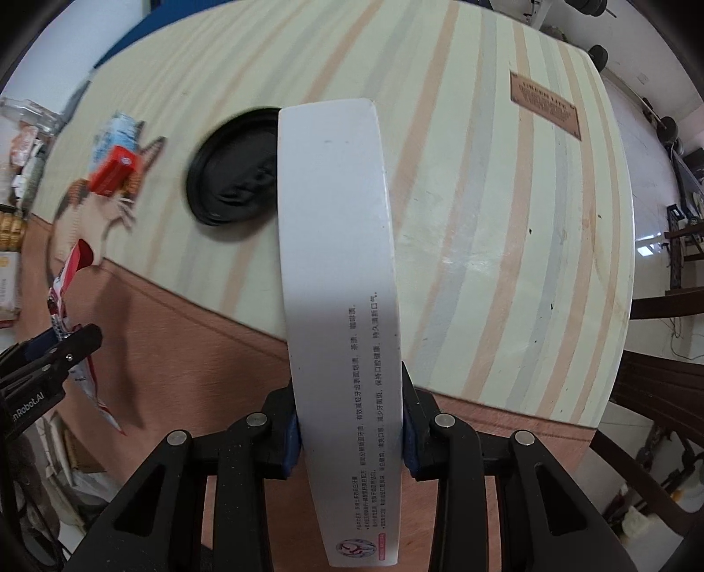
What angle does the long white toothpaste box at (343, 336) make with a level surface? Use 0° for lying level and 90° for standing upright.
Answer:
6°.
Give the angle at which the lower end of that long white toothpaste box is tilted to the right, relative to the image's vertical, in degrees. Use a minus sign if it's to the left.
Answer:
5
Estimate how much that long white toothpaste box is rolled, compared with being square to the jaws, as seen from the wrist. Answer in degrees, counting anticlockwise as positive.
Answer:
5
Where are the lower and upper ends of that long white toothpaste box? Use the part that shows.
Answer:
(365, 567) and (325, 100)
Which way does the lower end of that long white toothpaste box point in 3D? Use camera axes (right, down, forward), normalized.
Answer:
(0.08, 1.00, 0.04)
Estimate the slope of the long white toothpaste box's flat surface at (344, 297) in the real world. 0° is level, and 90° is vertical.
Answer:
6°.
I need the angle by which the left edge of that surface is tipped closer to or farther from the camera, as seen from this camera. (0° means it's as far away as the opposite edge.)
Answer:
3° farther from the camera.
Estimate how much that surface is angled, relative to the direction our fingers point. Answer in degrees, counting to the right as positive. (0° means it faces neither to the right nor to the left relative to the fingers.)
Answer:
-3
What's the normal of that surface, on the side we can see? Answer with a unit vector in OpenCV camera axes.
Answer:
(-0.03, 0.02, -1.00)
